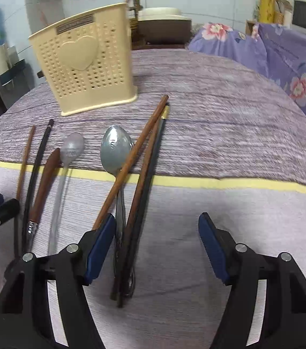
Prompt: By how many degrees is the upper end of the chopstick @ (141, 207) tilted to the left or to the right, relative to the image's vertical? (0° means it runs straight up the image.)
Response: 13° to the right

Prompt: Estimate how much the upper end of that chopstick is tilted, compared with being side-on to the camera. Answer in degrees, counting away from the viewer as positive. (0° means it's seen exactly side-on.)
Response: 34

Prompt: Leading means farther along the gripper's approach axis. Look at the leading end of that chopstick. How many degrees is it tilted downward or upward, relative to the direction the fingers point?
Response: 40° upward

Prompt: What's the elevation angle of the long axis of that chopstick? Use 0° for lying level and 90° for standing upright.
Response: 1°

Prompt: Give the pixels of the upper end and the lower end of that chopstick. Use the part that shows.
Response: (166, 105) and (119, 307)

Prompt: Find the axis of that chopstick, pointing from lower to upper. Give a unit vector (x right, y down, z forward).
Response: [0.19, -0.81, 0.56]

